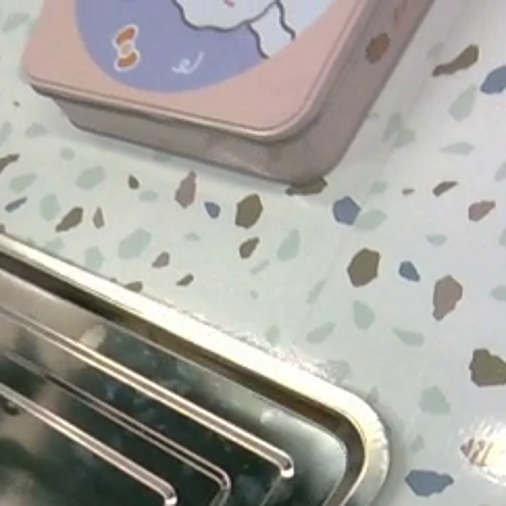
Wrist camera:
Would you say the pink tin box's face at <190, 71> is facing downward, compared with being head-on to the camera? No
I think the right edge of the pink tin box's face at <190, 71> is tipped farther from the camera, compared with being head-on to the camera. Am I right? No
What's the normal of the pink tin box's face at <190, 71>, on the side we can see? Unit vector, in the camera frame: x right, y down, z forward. [-0.32, -0.32, -0.89]
